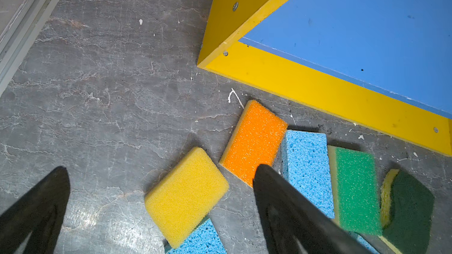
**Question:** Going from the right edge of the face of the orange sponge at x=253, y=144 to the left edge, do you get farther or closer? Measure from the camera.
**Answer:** Closer.

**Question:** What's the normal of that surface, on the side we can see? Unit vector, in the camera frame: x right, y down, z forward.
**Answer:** x=0.39, y=0.01, z=-0.92

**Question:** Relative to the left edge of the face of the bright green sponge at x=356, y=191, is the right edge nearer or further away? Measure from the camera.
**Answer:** Further away.

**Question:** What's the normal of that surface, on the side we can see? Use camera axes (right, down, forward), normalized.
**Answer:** x=0.39, y=0.01, z=-0.92

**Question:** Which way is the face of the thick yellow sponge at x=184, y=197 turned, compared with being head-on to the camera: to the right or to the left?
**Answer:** Right.

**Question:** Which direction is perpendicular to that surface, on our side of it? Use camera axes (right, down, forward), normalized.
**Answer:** x=0.41, y=0.00, z=-0.91

